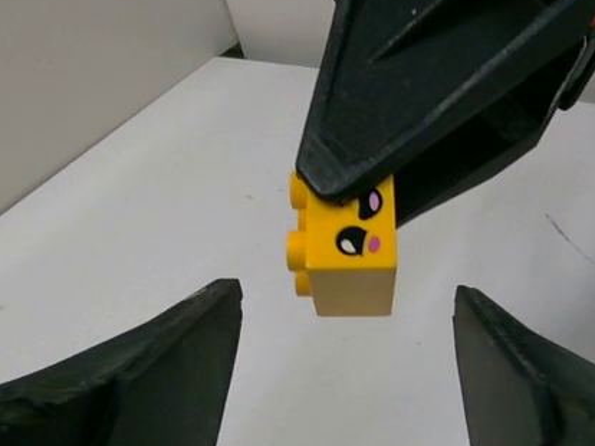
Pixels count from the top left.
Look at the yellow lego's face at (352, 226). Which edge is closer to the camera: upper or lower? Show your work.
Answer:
Normal (right, down, forward): x=-0.15, y=-0.38, z=-0.91
Result: Lower
